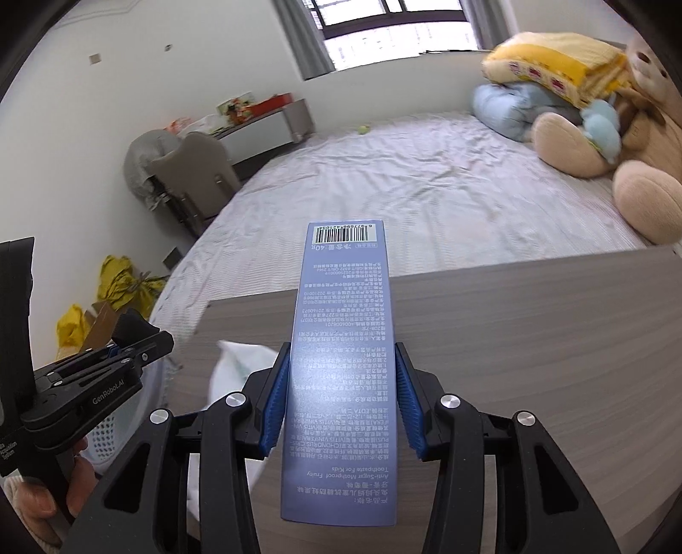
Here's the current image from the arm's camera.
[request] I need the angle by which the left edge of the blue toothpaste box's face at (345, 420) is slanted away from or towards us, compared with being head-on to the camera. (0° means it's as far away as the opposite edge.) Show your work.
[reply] Normal (right, down, forward): x=-0.14, y=-0.61, z=-0.78
Result: 7 deg away
